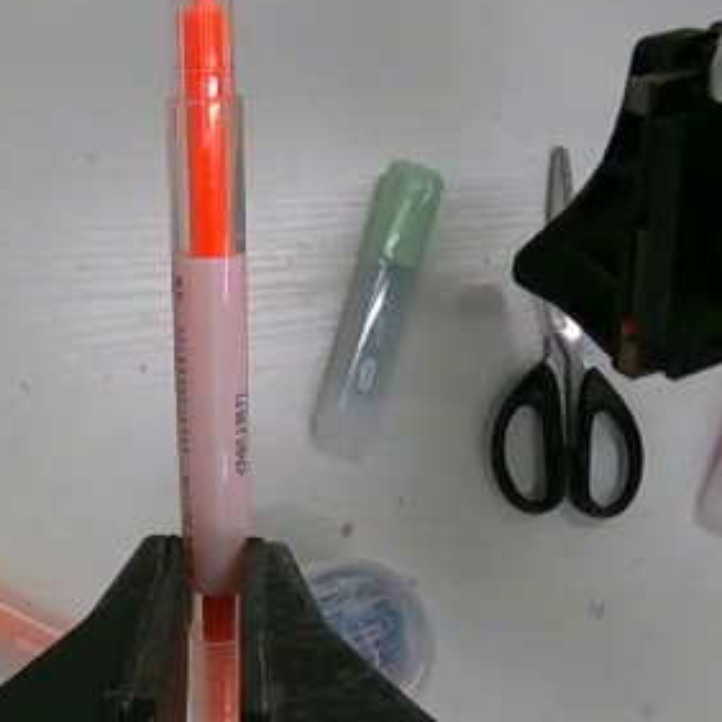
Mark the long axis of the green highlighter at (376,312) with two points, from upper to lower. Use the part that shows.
(417,164) and (337,455)

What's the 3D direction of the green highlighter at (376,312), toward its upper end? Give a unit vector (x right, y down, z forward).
x=0.25, y=-0.94, z=0.22

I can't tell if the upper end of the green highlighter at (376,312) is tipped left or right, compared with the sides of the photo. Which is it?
right

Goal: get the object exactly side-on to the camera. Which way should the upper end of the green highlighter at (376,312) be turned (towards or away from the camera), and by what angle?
turn it 16° towards the camera

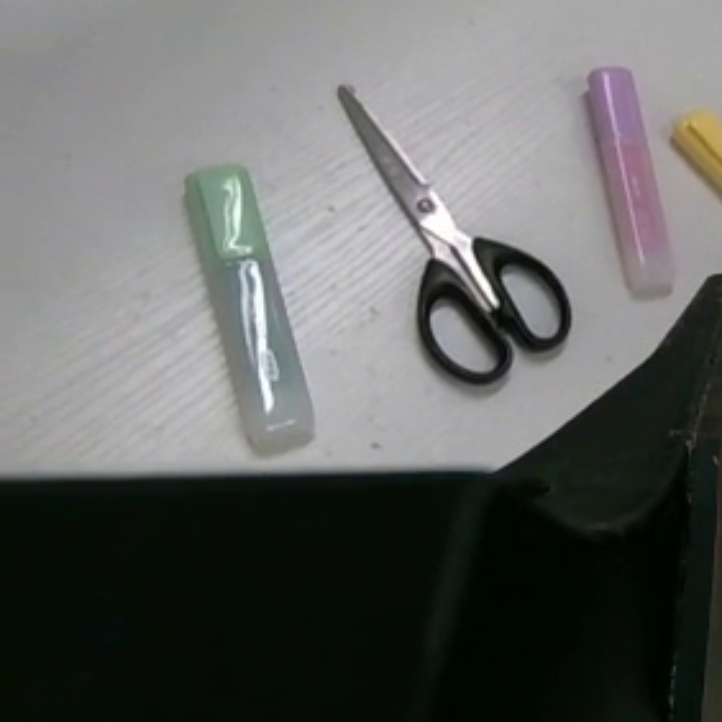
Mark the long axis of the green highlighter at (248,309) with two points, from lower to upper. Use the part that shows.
(285,450) and (211,166)

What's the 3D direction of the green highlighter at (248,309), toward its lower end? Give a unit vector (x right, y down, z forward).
x=0.27, y=0.94, z=-0.21

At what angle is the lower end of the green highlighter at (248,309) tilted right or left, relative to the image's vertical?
15° right

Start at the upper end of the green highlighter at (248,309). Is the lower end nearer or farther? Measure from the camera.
nearer

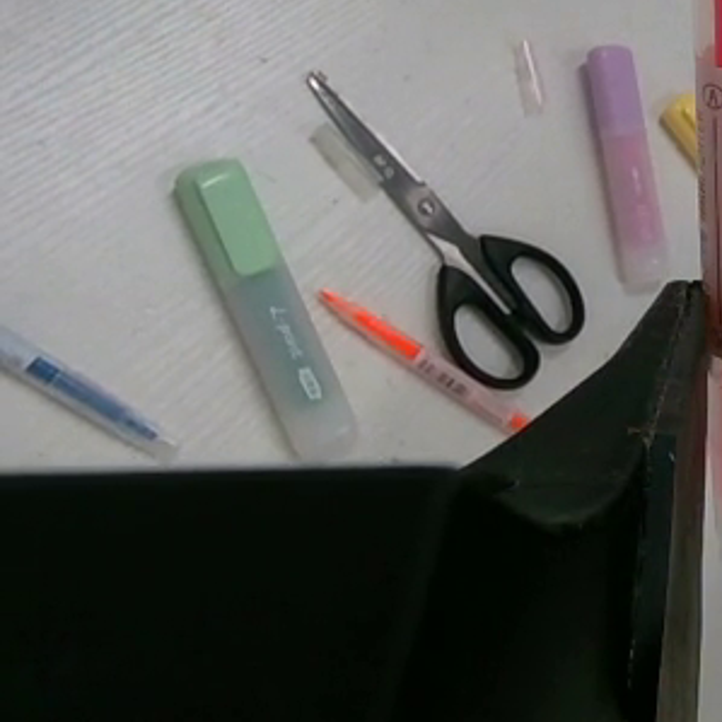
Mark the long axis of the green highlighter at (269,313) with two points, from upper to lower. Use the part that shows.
(203,163) and (334,458)

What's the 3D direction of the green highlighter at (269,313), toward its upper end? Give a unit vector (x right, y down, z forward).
x=-0.40, y=-0.91, z=-0.10

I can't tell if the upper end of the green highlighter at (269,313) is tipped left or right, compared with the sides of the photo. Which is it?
left

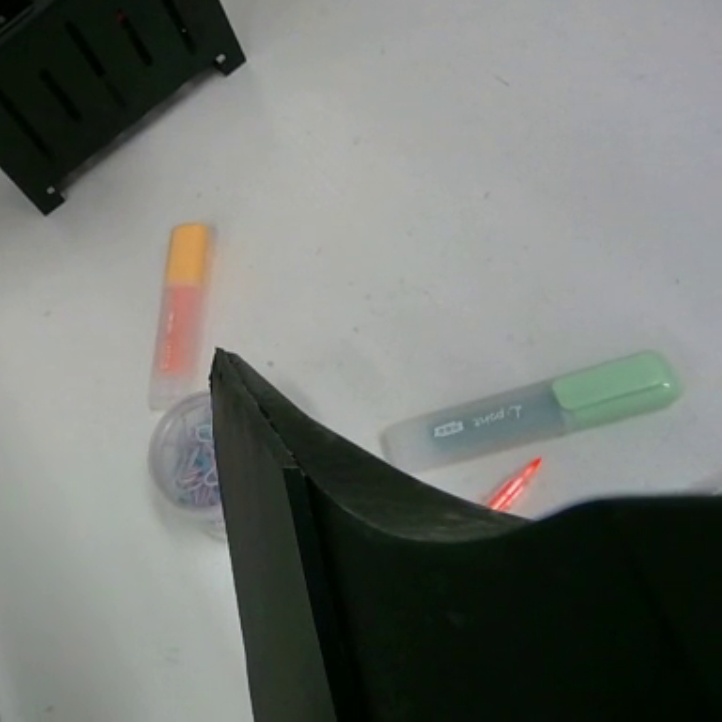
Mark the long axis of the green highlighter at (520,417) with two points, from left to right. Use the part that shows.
(386,454) and (675,375)

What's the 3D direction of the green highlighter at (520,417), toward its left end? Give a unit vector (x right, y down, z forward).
x=-0.94, y=0.32, z=0.12

